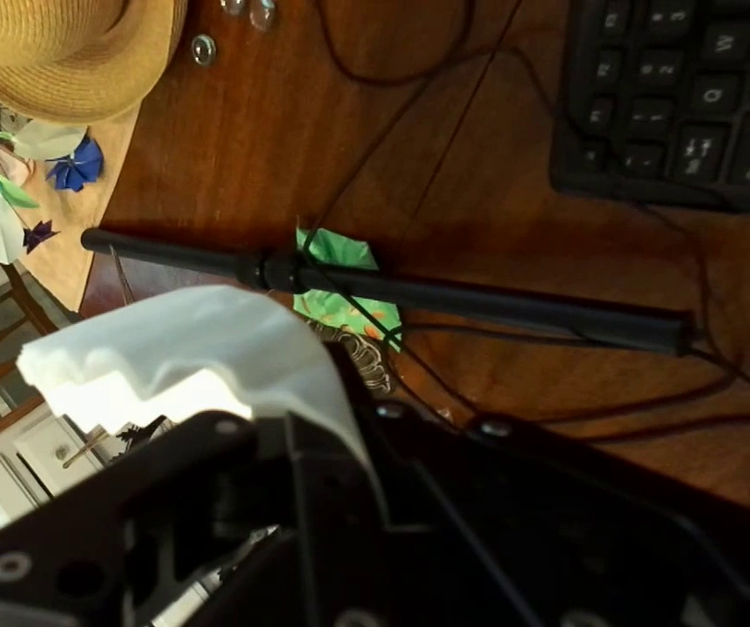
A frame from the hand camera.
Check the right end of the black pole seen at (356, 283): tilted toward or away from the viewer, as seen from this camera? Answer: Toward.
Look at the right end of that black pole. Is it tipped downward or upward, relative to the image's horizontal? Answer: Down.
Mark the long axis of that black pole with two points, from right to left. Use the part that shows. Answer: (696, 339) and (81, 237)
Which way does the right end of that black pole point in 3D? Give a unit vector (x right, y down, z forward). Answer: [0.77, 0.17, -0.61]
